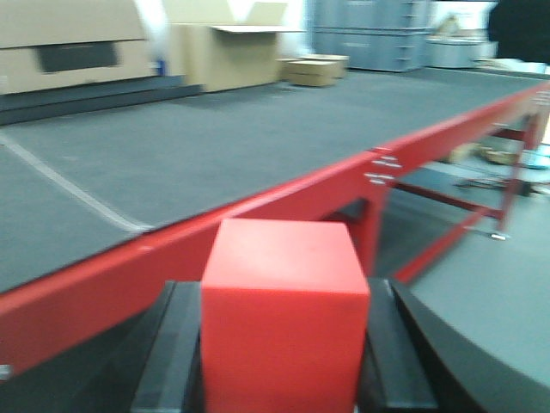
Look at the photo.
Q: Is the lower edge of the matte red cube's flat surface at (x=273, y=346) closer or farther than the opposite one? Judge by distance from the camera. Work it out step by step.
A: Normal (right, down, forward): [0.07, 0.36, -0.93]
Result: Farther.
